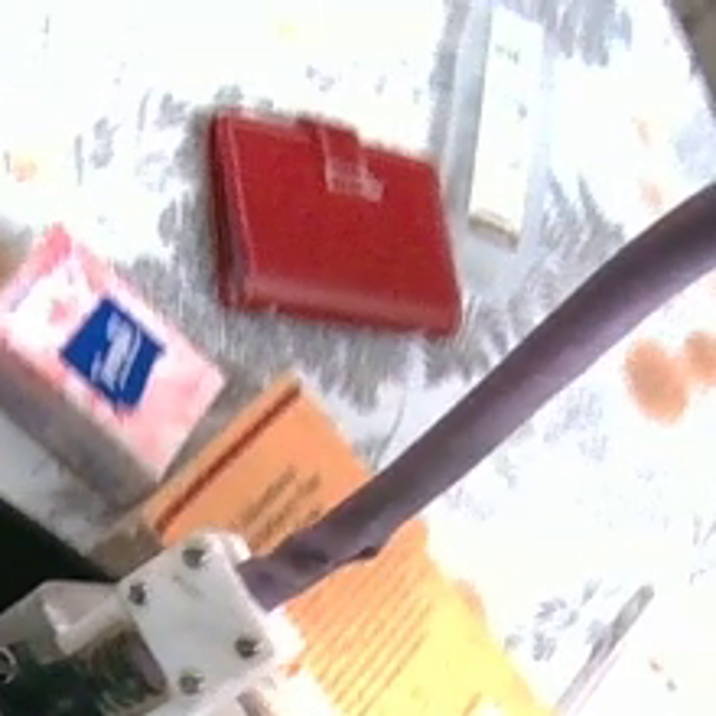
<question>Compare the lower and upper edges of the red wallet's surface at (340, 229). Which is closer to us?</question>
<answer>The lower edge</answer>
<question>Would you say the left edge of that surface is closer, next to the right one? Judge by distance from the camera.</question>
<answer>Yes</answer>
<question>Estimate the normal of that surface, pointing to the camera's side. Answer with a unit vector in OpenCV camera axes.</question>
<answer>x=0.59, y=-0.40, z=-0.70</answer>
